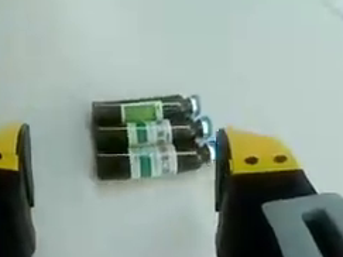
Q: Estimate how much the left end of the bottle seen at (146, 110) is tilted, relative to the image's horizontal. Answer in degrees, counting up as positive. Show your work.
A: Ends: left (92, 113); right (199, 104)
Result: -5
